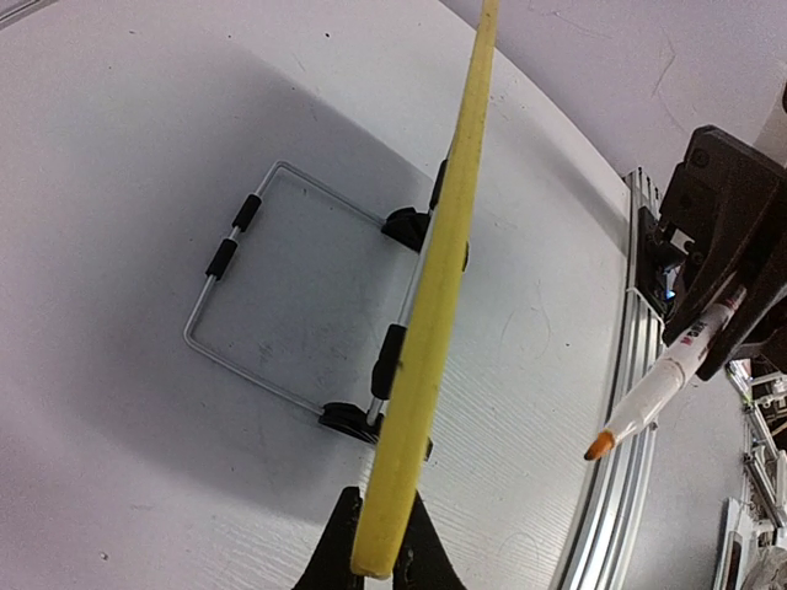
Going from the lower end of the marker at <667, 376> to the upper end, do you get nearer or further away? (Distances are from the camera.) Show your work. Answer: Ends: upper <739, 283>; lower <586, 459>
Axis, lower to upper (right, down, forward): (0.84, -0.40, 0.35)
Result: further away
